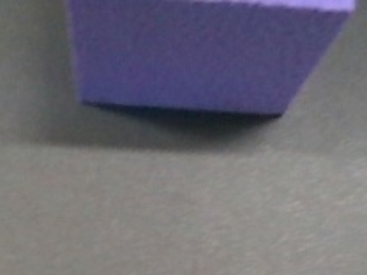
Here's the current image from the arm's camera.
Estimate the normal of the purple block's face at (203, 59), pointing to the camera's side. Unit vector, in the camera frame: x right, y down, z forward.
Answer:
x=-0.02, y=0.94, z=-0.34
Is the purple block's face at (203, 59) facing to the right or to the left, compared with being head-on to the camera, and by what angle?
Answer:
2° to the left.
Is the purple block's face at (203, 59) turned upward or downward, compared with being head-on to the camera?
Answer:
Downward.
